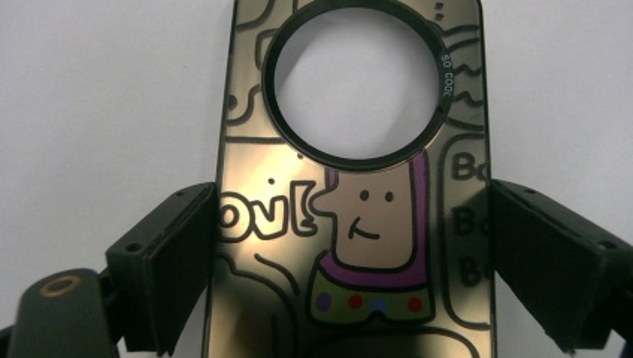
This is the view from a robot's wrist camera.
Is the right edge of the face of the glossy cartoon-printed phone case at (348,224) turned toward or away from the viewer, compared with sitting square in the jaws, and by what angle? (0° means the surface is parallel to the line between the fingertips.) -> 1 deg toward
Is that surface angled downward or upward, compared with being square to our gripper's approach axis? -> up
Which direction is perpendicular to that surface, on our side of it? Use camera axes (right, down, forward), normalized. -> (-0.02, -0.14, -0.99)
